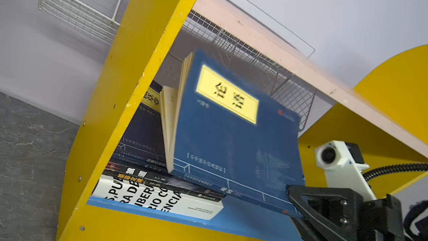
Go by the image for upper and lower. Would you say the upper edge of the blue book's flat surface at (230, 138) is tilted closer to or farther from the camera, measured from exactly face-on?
Farther from the camera
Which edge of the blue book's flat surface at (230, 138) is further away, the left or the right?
The right edge
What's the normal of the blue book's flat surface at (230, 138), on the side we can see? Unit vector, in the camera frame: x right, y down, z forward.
(0.67, -0.37, -0.64)
